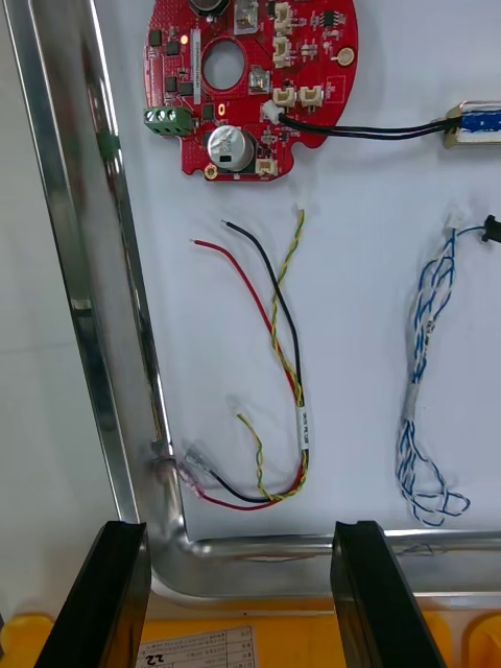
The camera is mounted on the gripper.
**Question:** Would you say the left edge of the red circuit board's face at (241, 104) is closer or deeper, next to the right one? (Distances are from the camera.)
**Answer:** deeper

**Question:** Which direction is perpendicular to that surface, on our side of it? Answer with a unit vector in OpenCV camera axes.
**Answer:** x=-0.25, y=0.26, z=-0.93

